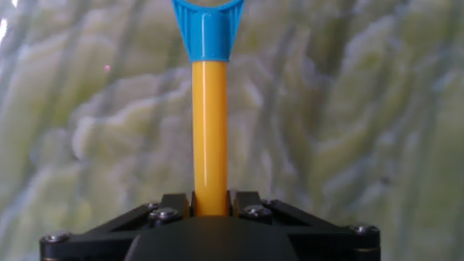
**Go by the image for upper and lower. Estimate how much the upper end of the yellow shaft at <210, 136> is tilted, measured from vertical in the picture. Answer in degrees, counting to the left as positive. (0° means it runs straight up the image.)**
1

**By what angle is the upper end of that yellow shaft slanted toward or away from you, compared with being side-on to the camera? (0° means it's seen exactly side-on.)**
toward by 2 degrees

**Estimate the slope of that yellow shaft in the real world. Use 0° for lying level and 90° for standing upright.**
2 degrees

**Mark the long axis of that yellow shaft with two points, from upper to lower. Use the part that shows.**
<209, 61> and <211, 215>

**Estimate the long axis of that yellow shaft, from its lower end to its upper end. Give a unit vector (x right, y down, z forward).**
x=-0.02, y=-1.00, z=-0.03

